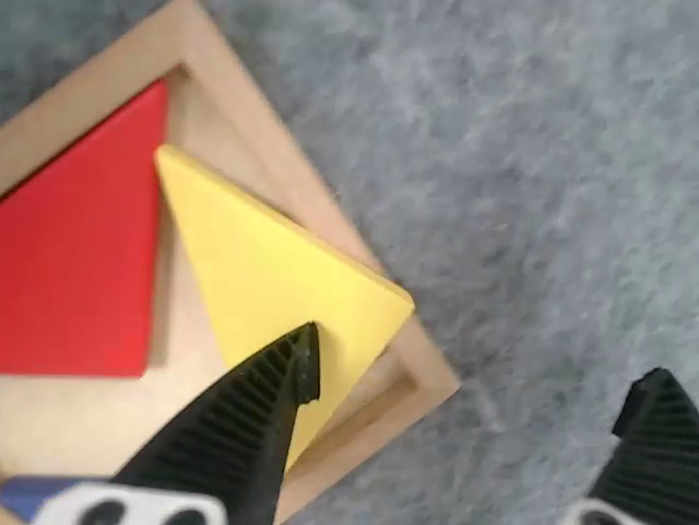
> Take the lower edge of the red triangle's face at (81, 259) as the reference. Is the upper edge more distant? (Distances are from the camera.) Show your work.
Normal (right, down, forward): (0.22, 0.30, -0.93)
Result: No
